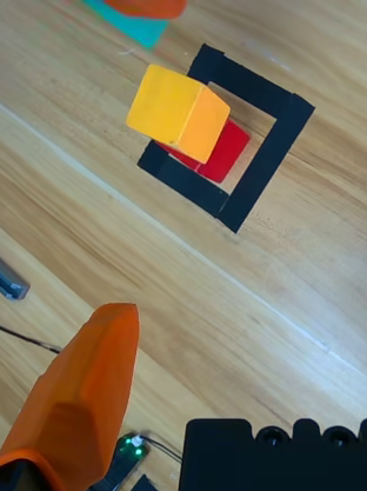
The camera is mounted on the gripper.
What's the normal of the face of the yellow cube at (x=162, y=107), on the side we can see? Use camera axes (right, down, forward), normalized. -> [-0.49, -0.06, -0.87]
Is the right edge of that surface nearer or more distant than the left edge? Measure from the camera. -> nearer
